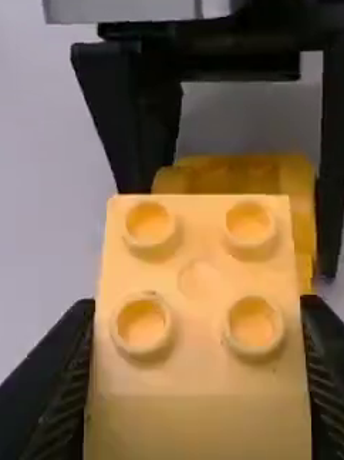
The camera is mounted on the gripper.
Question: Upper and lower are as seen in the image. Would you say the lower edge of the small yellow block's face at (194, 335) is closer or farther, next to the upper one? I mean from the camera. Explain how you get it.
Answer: Normal (right, down, forward): x=-0.04, y=-0.43, z=-0.90
Result: Closer.

